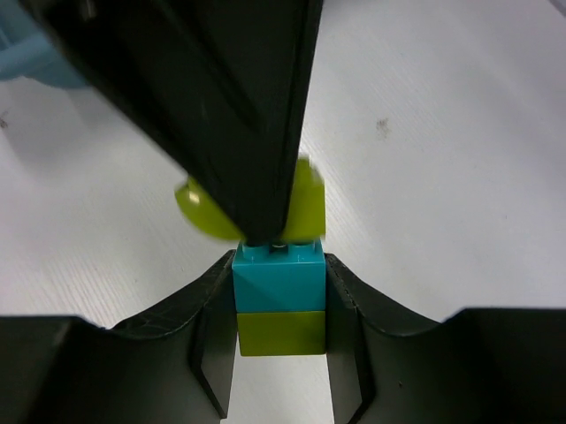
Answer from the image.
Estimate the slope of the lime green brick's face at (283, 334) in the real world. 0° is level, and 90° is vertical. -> 36°
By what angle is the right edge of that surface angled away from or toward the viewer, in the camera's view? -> toward the viewer by 1°
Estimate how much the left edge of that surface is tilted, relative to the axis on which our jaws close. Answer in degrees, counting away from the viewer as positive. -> 0
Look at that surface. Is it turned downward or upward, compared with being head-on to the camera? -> downward
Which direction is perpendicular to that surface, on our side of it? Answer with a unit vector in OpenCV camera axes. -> (-0.01, 0.37, -0.93)
